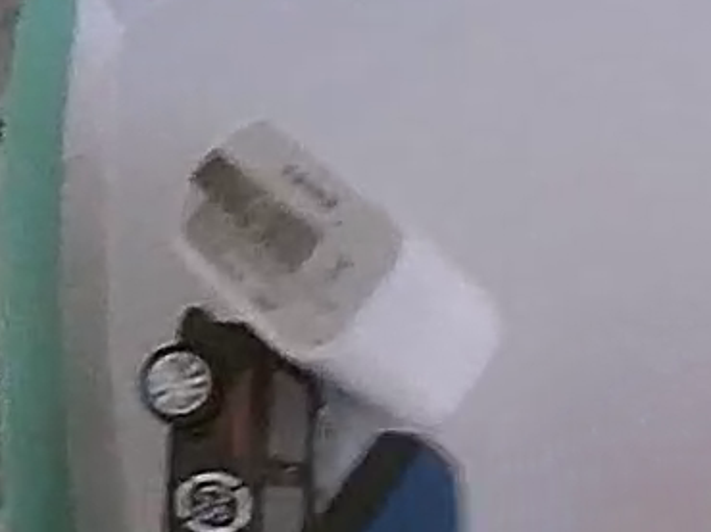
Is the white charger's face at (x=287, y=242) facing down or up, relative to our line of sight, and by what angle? Up by 22°.
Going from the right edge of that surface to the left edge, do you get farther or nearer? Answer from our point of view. Farther.
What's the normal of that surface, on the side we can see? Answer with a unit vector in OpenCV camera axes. [-0.43, -0.31, -0.85]
